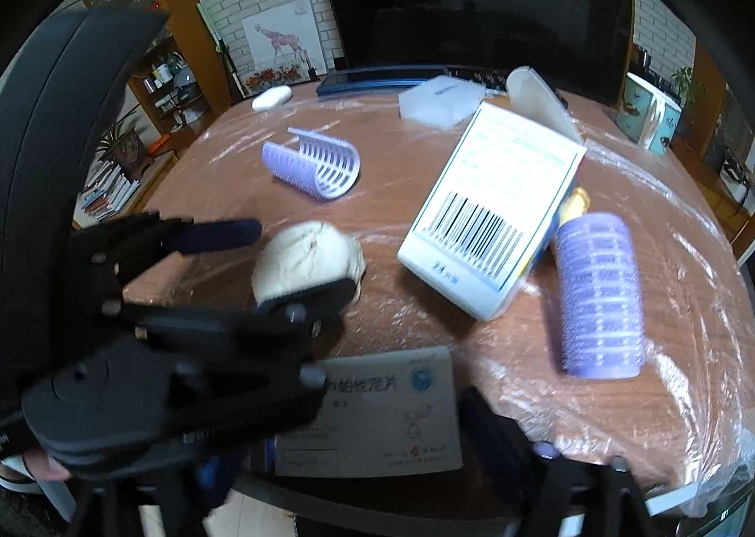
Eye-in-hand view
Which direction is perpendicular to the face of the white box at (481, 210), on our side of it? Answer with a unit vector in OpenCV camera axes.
[-0.55, -0.05, -0.83]

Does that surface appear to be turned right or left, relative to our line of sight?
Left

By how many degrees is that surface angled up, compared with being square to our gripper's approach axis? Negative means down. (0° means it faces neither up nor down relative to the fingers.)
8

